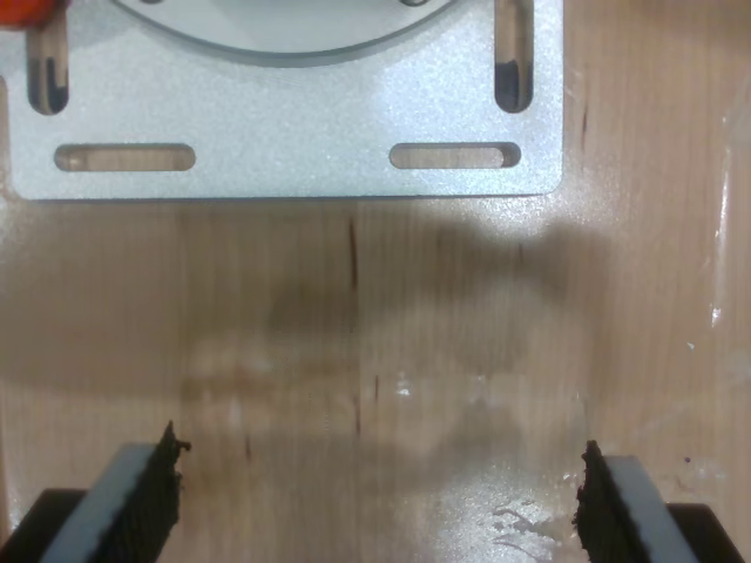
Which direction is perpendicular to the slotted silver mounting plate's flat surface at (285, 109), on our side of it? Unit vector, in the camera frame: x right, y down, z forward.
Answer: x=0.02, y=0.11, z=-0.99
